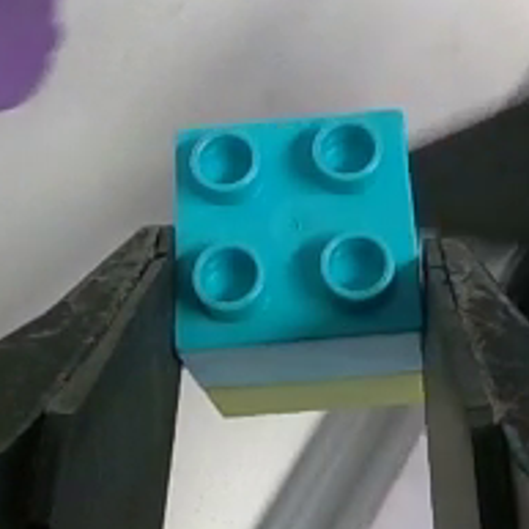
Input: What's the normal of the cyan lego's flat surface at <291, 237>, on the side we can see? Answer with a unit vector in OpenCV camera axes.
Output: [-0.13, -0.32, -0.94]
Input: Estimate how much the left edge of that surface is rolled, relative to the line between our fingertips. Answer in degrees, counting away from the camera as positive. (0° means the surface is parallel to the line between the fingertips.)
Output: 3
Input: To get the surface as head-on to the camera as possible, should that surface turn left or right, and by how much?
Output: turn it right by 7°
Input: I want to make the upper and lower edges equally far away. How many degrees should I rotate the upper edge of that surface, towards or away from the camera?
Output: turn it towards the camera by 20°
